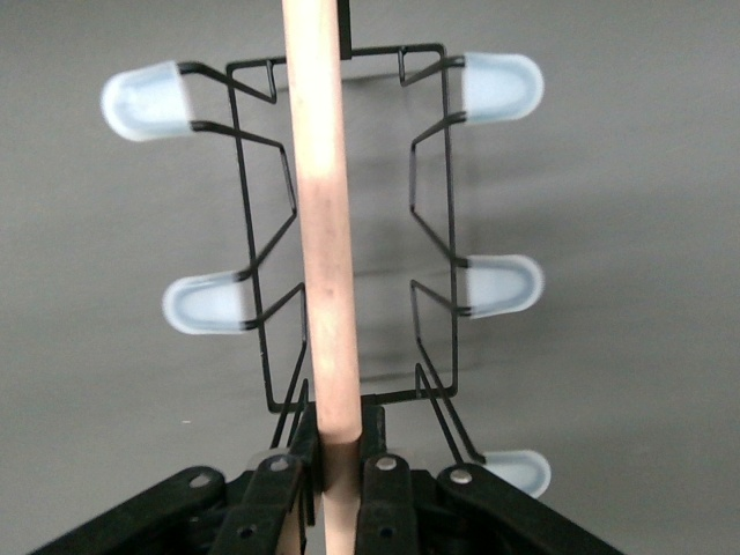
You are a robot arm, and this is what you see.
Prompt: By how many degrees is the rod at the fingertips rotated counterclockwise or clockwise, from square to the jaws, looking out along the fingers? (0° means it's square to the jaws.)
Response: CCW by 1 deg.

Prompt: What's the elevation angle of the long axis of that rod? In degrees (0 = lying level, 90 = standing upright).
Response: 2 deg.

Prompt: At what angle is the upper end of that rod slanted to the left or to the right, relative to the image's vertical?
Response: Left by 4 deg.

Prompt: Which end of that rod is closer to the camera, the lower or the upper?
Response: Upper.

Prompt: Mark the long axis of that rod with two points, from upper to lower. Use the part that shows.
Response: (312, 0) and (349, 554)

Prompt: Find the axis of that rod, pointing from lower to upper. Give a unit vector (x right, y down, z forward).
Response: [-0.04, -0.97, -0.22]

